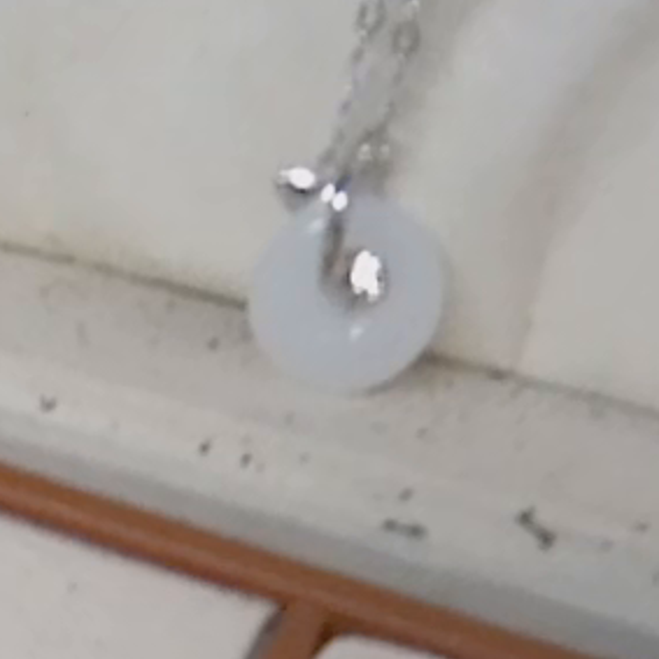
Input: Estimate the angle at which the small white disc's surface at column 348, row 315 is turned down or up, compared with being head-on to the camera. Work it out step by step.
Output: Normal (right, down, forward): [-0.13, 0.16, -0.98]
Result: 9° down
